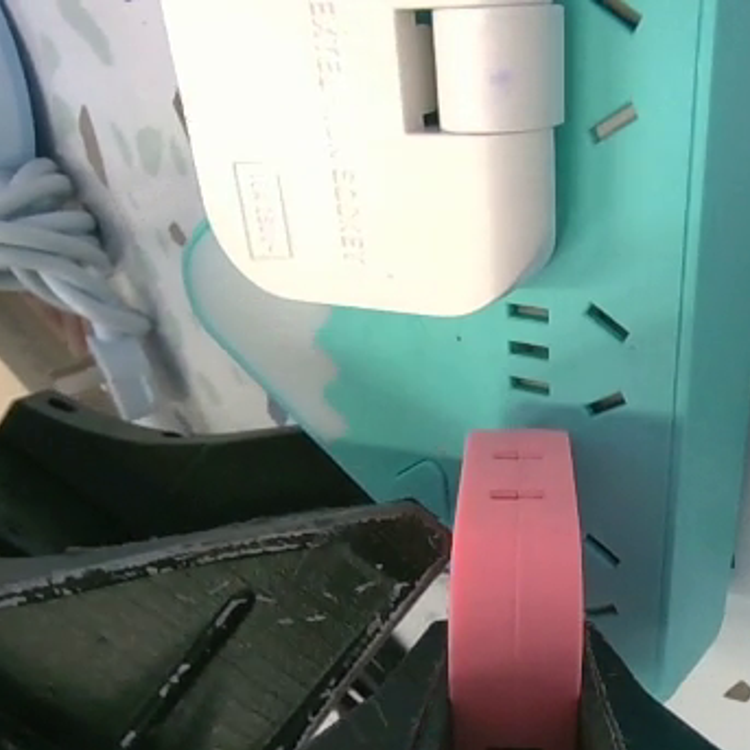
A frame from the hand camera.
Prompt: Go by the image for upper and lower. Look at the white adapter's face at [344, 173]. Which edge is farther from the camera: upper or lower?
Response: the lower edge

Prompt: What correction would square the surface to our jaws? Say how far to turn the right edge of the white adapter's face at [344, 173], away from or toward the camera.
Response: turn it 26° away from the camera

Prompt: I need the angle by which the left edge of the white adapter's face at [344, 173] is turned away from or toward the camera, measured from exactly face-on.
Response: 37° away from the camera

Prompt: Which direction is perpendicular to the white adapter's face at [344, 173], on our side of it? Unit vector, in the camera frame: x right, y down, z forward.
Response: (-0.57, 0.37, -0.74)

